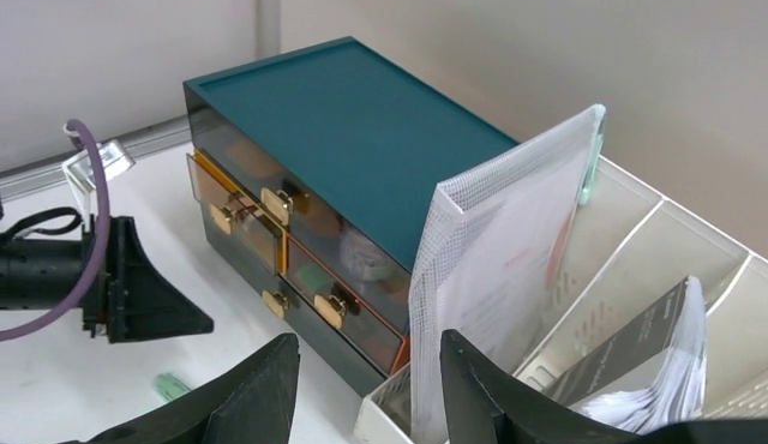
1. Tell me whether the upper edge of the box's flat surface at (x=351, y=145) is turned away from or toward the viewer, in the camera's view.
away
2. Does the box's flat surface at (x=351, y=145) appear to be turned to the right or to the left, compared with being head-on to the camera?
right
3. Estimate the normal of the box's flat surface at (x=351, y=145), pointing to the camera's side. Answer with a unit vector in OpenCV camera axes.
x=0.16, y=-0.72, z=-0.68
